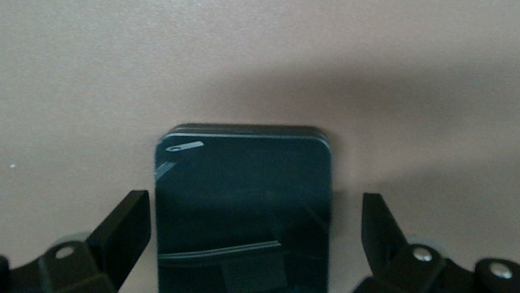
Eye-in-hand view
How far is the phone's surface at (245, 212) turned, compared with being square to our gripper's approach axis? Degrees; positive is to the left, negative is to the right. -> 2
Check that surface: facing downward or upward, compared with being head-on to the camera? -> Down.
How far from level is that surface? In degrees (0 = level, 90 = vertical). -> 2 degrees.
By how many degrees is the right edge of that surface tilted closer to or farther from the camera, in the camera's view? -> 7 degrees closer.
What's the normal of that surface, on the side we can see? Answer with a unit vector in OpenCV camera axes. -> (-0.08, 0.30, -0.95)
